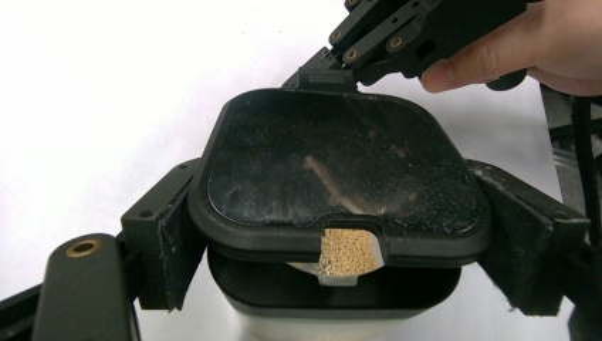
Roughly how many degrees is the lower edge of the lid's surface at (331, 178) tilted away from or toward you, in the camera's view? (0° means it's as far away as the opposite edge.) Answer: toward me by 42 deg
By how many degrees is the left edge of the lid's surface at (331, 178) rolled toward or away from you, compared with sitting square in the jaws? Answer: toward me by 4 deg
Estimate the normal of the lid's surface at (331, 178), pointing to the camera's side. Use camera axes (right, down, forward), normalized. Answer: x=0.07, y=-0.68, z=-0.73
